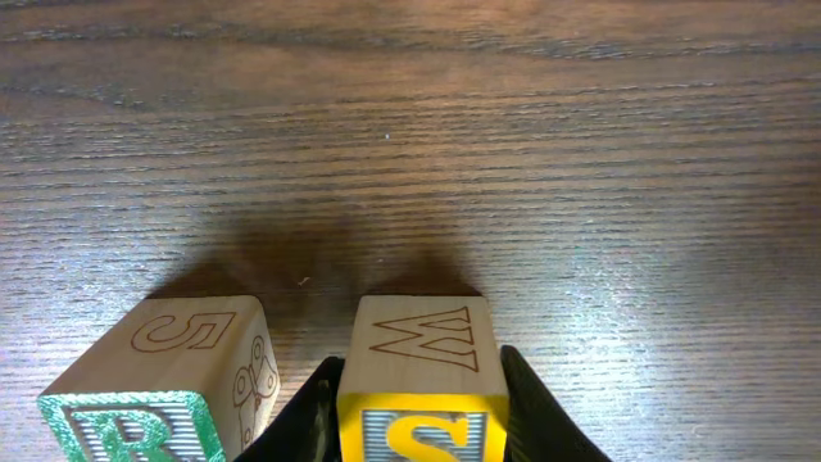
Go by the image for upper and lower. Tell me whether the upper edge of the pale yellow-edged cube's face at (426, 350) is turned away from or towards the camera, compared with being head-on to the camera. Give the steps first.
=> Normal (right, down, forward): (0.00, -0.90, -0.44)
Result: away
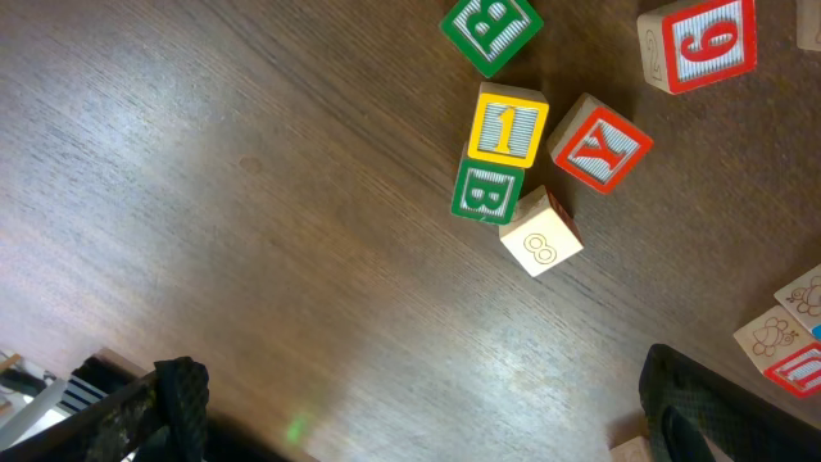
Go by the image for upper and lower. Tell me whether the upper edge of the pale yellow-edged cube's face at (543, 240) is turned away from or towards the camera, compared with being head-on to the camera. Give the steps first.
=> Normal (right, down, forward): (-0.19, 0.45, -0.87)
Result: towards
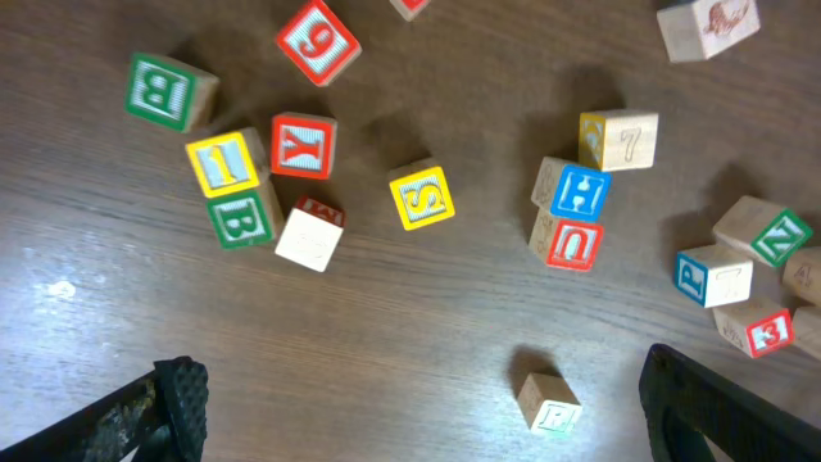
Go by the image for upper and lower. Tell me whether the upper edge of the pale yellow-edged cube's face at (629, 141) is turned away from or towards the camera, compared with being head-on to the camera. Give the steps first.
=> Normal (right, down, forward): (0.10, 0.36, -0.93)
Result: towards
